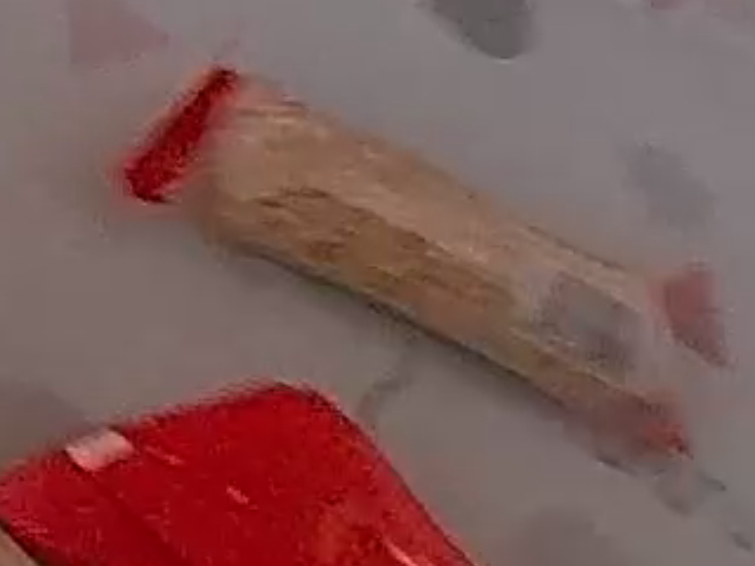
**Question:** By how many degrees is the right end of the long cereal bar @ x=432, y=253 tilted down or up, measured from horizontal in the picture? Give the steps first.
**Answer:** Ends: right x=704, y=408; left x=153, y=109
Result: down by 29°

